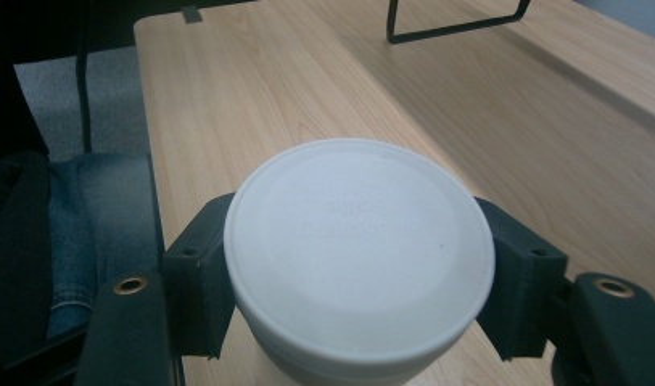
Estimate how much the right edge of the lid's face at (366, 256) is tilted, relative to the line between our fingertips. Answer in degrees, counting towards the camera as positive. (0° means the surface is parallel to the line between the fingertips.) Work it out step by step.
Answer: Normal (right, down, forward): (0.05, -0.65, -0.75)
Line between the fingertips: (1.00, 0.01, 0.04)
Result: -1
